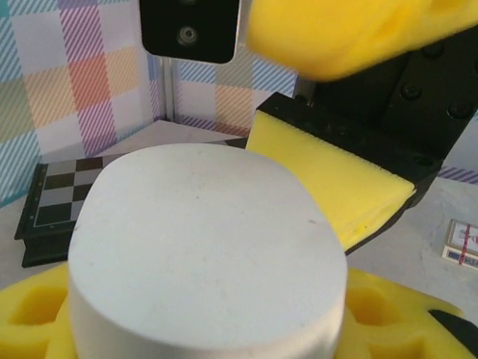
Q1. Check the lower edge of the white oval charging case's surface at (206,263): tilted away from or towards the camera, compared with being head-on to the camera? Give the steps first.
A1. Normal (right, down, forward): x=0.12, y=-0.79, z=-0.60
Result: Towards the camera

